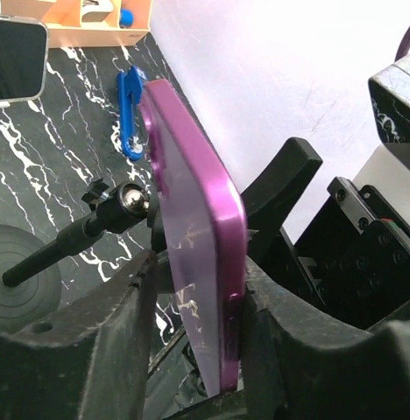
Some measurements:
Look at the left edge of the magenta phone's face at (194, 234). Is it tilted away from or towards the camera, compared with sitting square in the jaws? away from the camera
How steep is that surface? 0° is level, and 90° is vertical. 51°
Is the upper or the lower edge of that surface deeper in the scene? the lower edge
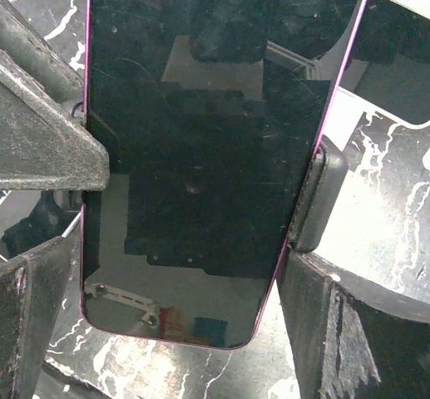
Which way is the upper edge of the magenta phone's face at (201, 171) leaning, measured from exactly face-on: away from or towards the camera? towards the camera
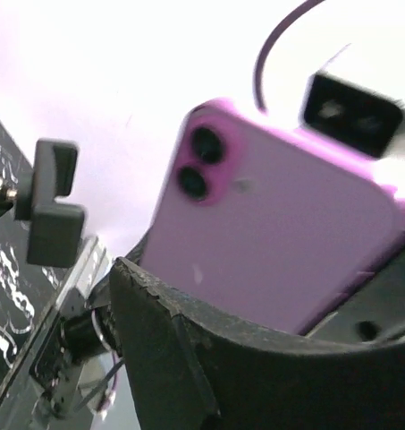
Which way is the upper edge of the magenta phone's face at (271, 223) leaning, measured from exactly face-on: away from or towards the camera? towards the camera
